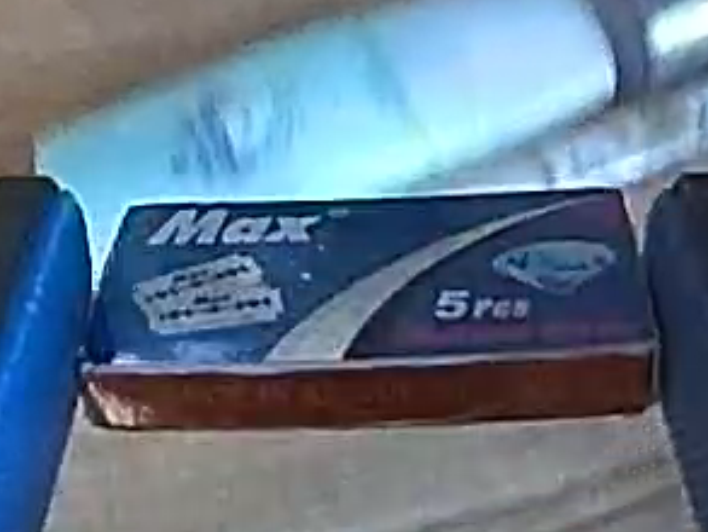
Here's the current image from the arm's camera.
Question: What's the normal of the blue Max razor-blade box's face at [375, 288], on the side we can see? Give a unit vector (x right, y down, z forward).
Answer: x=-0.08, y=-0.64, z=-0.77

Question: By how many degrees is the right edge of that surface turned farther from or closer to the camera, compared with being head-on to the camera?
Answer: closer by 5 degrees

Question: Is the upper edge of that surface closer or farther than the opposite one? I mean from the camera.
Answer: farther

